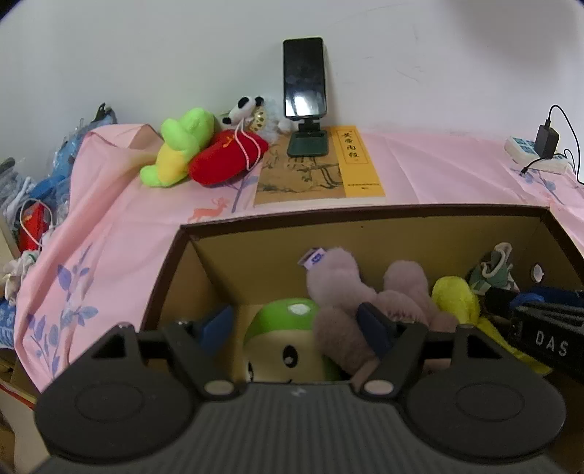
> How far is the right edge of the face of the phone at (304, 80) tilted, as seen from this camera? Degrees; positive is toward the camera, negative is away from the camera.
4
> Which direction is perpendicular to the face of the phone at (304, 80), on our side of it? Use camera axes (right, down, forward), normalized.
[-0.11, 0.21, -0.97]
